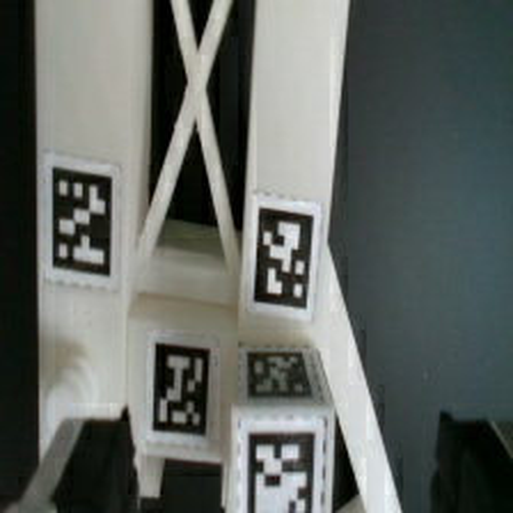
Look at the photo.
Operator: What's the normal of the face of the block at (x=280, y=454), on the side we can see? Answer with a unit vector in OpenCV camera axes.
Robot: [0.04, 0.24, -0.97]
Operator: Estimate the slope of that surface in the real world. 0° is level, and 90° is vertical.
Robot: 1°
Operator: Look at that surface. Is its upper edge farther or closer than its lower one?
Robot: Closer
